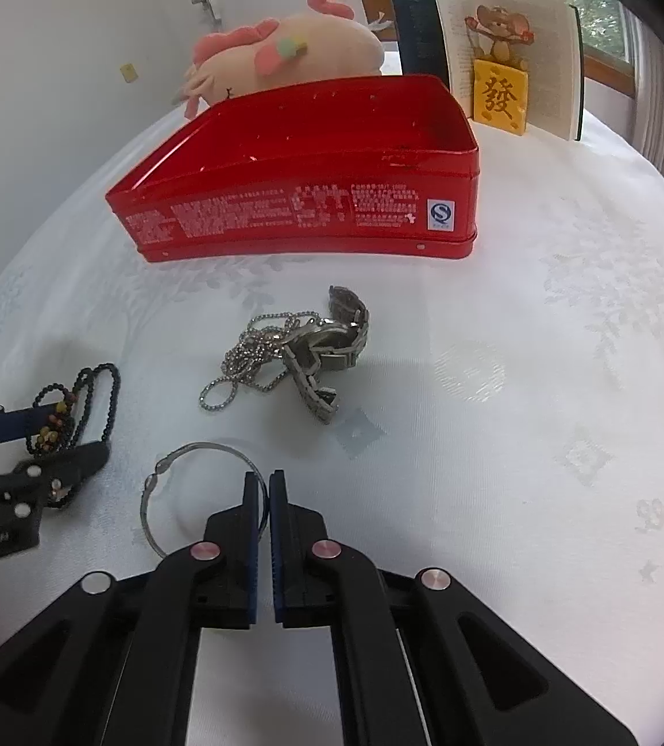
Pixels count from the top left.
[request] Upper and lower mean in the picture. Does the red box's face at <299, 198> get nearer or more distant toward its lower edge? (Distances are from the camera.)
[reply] More distant
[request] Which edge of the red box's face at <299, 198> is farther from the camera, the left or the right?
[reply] The left edge
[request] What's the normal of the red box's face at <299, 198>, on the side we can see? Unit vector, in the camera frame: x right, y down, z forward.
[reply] [-0.21, 0.83, -0.52]
